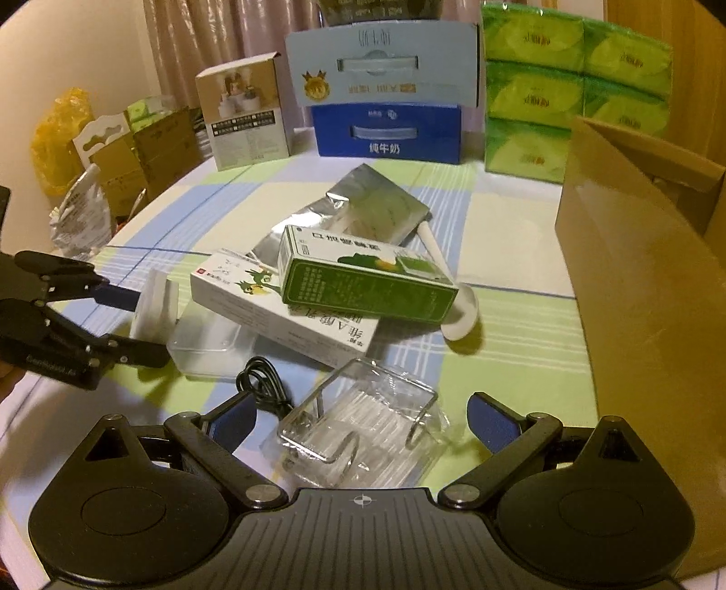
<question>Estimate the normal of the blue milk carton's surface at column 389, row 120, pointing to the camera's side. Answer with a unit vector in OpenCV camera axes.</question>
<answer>[-0.33, 0.70, -0.64]</answer>
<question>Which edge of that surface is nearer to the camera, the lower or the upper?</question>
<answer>The upper edge</answer>
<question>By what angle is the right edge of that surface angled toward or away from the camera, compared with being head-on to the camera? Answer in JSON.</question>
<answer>{"direction": "toward", "degrees": 16}</answer>
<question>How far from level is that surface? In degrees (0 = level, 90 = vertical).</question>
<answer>88 deg</answer>
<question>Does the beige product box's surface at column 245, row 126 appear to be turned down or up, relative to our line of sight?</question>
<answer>Down</answer>
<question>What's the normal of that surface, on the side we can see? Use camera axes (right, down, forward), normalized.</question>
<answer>[0.06, 0.67, -0.74]</answer>
